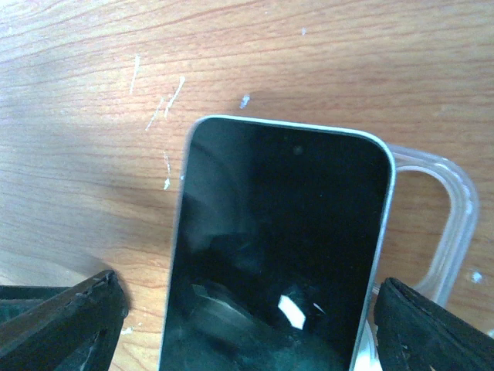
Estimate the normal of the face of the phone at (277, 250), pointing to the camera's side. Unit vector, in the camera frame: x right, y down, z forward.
x=-0.40, y=0.07, z=-0.91

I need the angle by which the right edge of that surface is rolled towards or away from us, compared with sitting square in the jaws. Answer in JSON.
{"direction": "towards", "degrees": 22}

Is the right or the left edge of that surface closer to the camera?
Right

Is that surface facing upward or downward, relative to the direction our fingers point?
Up

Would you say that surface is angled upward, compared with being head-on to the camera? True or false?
False

